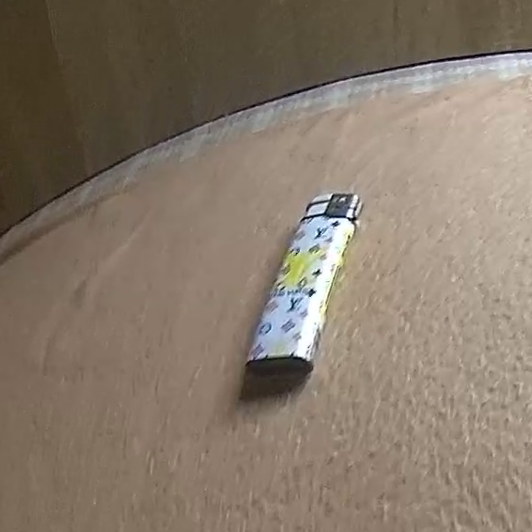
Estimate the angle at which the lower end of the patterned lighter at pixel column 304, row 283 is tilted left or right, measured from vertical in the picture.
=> left by 21°
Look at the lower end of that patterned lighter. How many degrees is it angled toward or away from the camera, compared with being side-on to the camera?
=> toward by 44°
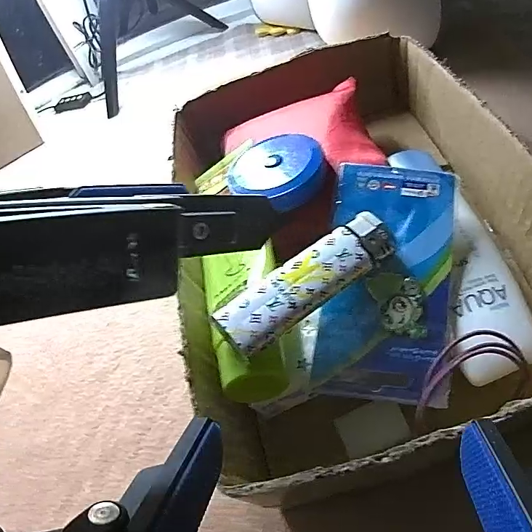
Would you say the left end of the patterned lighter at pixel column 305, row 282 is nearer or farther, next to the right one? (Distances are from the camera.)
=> nearer
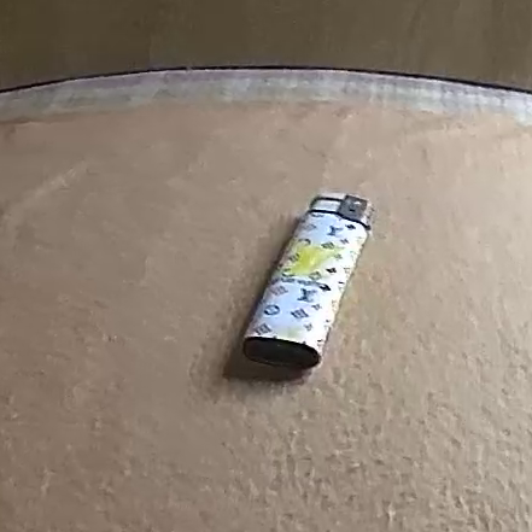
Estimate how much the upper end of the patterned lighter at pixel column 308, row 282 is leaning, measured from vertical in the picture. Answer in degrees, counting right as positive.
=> 25
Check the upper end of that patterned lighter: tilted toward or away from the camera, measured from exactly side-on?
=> away
